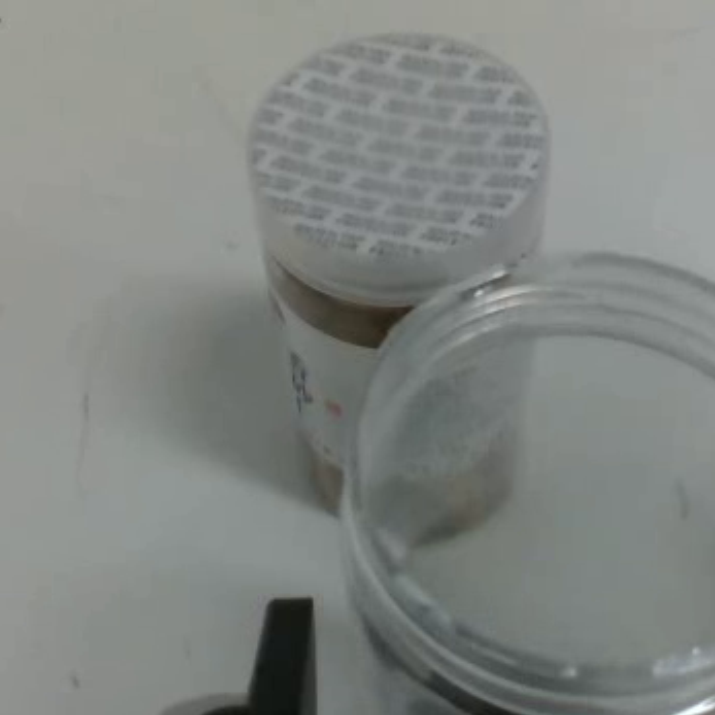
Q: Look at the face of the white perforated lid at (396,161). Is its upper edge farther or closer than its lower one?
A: farther
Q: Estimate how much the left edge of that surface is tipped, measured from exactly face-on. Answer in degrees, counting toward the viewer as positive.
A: -2
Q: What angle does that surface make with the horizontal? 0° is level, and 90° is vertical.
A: 1°
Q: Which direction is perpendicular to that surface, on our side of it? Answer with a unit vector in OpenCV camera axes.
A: x=-0.06, y=-0.56, z=-0.83
